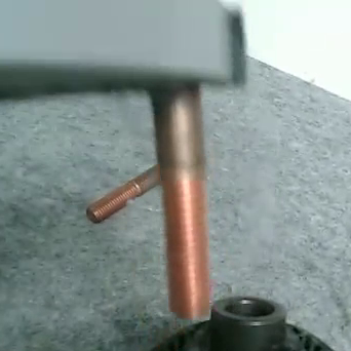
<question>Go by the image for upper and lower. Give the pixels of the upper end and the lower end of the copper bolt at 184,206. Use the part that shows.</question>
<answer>177,86 and 190,319</answer>
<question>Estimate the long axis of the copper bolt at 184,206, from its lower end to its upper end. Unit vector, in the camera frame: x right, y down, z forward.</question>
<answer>x=-0.04, y=-1.00, z=-0.09</answer>
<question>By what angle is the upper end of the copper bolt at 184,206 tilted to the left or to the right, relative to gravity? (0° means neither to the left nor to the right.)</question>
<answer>left by 12 degrees</answer>
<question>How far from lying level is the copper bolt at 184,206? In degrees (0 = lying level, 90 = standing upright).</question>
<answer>59 degrees</answer>
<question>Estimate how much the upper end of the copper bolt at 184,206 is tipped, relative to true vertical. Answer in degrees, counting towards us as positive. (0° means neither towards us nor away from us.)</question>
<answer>-29</answer>
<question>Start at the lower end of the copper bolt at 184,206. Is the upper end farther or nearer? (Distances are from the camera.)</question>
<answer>nearer</answer>
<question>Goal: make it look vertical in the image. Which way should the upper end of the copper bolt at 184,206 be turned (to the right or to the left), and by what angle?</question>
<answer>turn it right by 3 degrees</answer>
